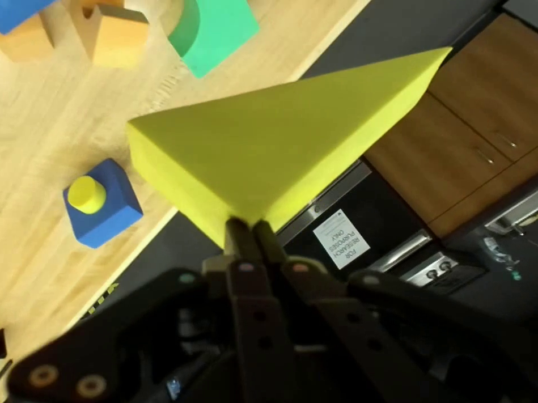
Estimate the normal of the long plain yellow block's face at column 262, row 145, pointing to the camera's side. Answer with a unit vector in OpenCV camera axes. [0.17, -0.69, -0.71]
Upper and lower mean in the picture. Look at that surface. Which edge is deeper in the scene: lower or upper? The upper edge.
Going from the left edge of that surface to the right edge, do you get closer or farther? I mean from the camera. Farther.
